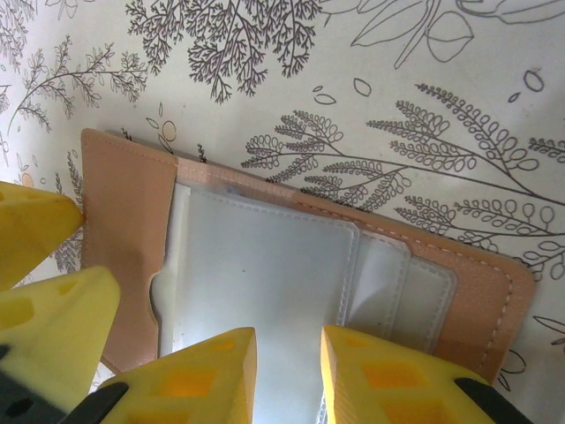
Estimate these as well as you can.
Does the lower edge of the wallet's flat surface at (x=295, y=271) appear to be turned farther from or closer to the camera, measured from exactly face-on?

farther from the camera

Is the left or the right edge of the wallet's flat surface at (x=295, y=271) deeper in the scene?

the left edge

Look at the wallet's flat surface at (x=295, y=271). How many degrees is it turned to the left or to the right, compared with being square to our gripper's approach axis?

32 deg to the left

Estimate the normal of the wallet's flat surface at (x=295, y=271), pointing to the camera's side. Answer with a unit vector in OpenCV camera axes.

(-0.52, 0.17, -0.84)

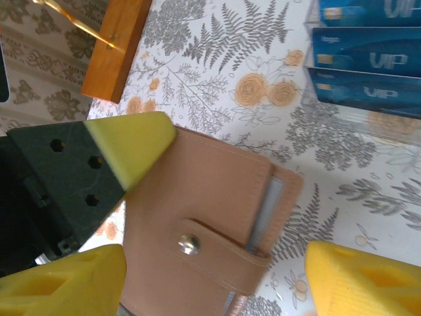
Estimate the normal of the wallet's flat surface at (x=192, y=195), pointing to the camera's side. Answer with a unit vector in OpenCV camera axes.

(-0.37, -0.01, -0.93)

